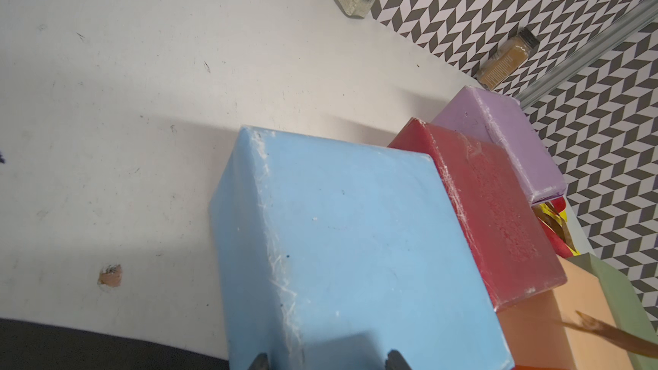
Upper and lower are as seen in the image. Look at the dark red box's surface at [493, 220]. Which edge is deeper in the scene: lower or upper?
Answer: the upper edge
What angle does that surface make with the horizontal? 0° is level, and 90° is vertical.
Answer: 4°
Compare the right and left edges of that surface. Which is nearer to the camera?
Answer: the left edge
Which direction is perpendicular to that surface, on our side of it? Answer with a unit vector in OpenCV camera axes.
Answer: x=0.51, y=-0.44, z=-0.74
